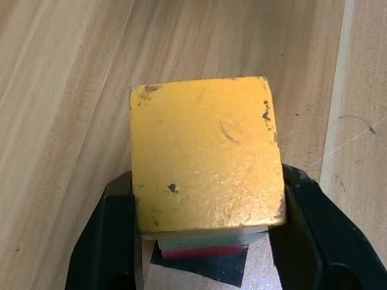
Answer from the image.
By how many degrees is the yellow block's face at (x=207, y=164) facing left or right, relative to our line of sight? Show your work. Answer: Normal (right, down, forward): [0.05, -0.26, -0.97]
Result: 5 deg right
